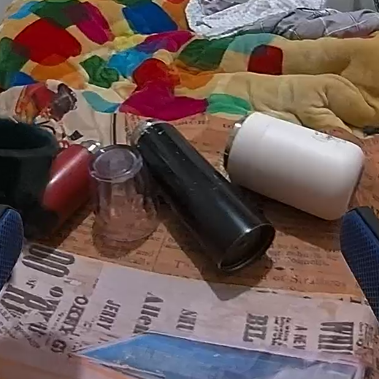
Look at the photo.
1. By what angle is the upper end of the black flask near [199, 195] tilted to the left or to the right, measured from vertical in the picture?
39° left
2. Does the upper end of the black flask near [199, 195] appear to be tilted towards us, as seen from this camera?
no
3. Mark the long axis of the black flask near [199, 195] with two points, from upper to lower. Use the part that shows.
[144, 127] and [255, 262]
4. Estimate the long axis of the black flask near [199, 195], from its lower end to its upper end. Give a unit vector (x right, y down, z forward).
x=-0.49, y=-0.62, z=0.61
